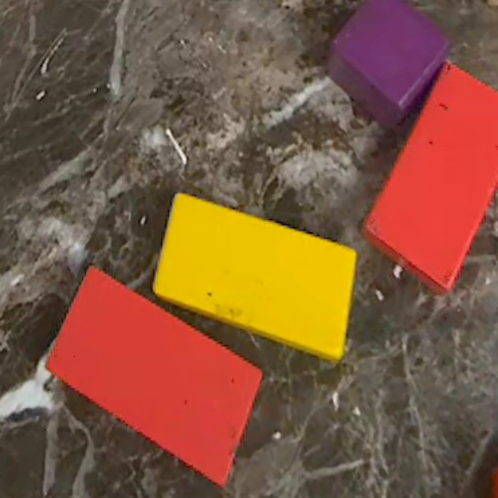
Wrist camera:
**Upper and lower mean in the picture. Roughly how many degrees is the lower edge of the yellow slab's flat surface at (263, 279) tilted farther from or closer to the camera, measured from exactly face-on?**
Closer by 7 deg

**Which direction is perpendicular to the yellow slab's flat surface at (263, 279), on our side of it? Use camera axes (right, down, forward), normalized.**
x=0.00, y=-0.15, z=-0.99

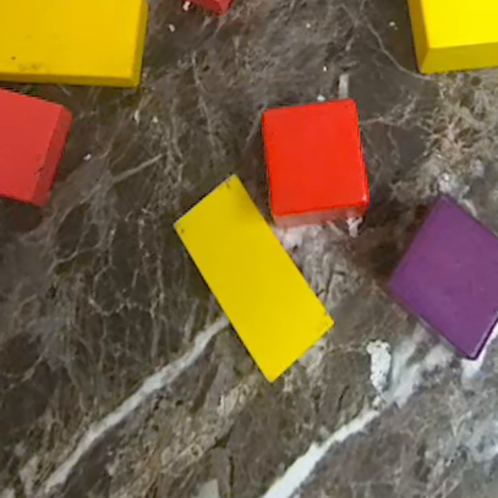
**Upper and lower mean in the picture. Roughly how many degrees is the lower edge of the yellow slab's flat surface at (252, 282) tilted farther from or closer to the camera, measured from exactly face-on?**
Closer by 2 deg

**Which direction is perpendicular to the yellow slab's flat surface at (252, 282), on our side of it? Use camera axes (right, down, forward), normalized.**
x=-0.08, y=-0.07, z=-0.99

